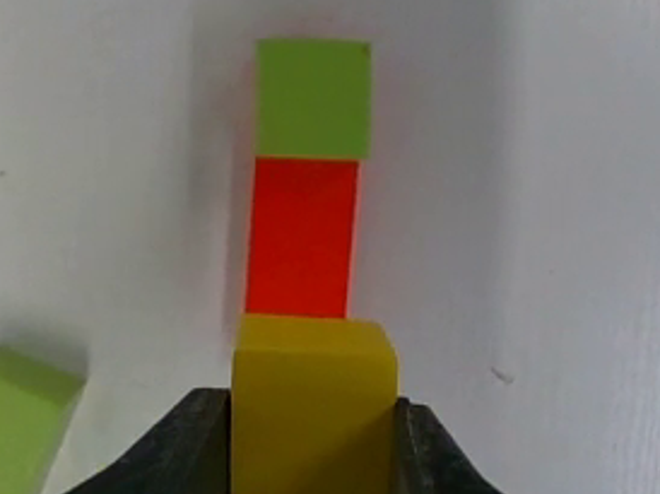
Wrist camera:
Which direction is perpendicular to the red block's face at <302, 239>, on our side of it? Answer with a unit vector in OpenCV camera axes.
x=0.00, y=0.07, z=-1.00
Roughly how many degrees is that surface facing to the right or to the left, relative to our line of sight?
2° left.
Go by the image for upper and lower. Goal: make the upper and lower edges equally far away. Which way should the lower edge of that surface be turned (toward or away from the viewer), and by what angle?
Turn it 4° toward the viewer.
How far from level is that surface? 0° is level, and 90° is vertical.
2°.
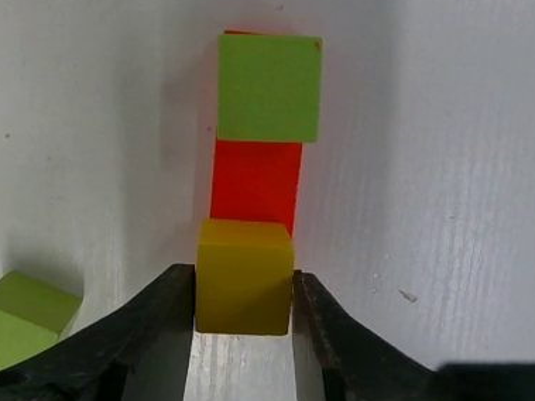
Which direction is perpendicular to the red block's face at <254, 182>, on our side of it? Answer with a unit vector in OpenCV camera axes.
x=0.02, y=0.25, z=-0.97
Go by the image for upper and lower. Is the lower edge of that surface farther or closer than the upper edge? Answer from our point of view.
Farther.
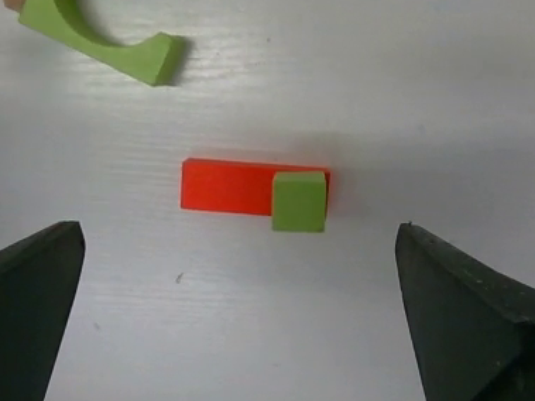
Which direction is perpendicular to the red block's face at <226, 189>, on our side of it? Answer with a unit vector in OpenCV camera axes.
x=-0.07, y=0.18, z=-0.98
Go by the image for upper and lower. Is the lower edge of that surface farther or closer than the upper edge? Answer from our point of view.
Farther.
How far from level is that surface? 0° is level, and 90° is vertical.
3°.
